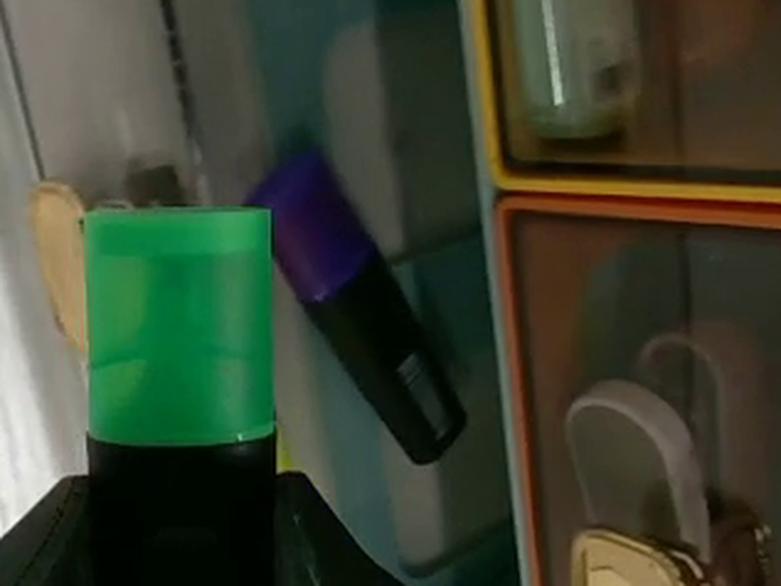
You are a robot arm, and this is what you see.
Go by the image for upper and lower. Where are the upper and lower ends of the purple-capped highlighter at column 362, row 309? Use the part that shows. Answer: column 280, row 164 and column 443, row 454
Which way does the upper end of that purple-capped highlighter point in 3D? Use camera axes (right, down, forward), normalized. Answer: (-0.41, -0.76, -0.50)
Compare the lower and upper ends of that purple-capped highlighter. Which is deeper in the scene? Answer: the lower end
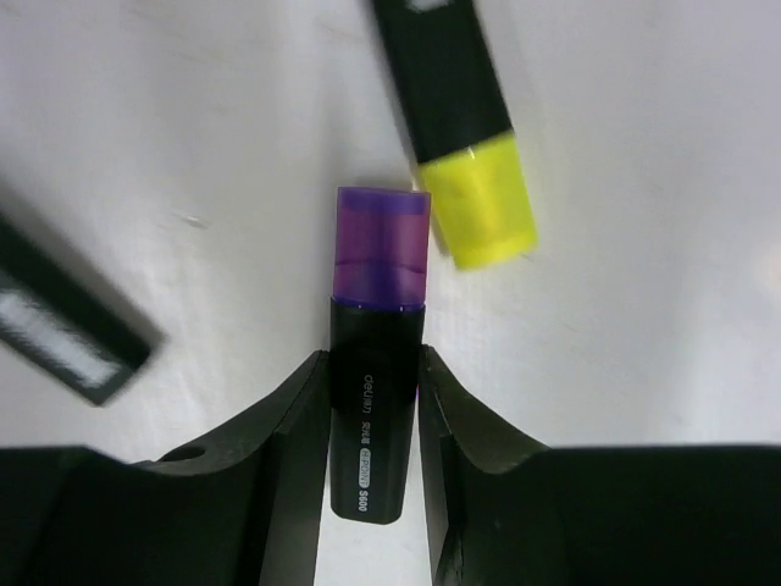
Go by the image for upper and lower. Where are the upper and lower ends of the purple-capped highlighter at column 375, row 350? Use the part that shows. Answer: column 384, row 189 and column 365, row 522
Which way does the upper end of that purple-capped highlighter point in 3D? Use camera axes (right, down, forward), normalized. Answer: (0.06, -0.97, -0.22)
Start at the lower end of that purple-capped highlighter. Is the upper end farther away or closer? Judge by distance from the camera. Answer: closer
